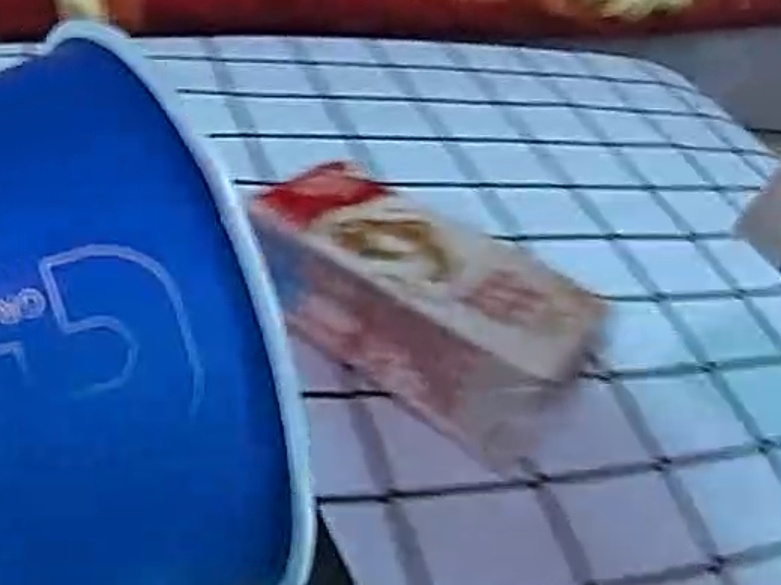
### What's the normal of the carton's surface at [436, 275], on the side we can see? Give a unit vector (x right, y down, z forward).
x=0.21, y=-0.80, z=-0.57

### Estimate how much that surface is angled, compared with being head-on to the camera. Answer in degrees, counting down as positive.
-56

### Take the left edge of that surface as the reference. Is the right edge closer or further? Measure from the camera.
Further.

